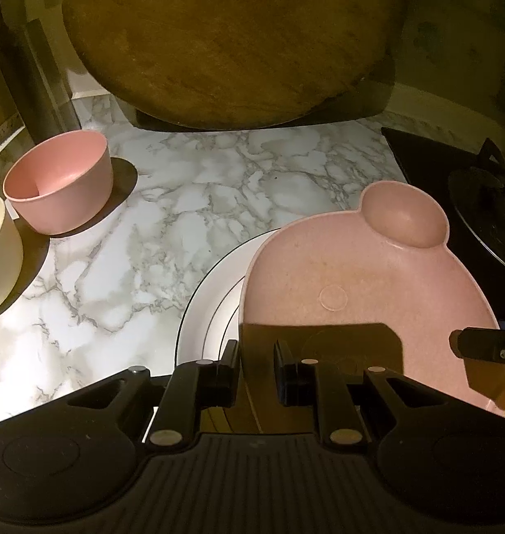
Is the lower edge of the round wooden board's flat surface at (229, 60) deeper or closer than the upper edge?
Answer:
Deeper
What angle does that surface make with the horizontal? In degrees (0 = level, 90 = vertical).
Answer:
87°
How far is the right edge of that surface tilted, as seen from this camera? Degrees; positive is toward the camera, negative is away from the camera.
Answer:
-9
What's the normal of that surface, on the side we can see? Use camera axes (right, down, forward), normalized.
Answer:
[0.21, 0.81, -0.54]
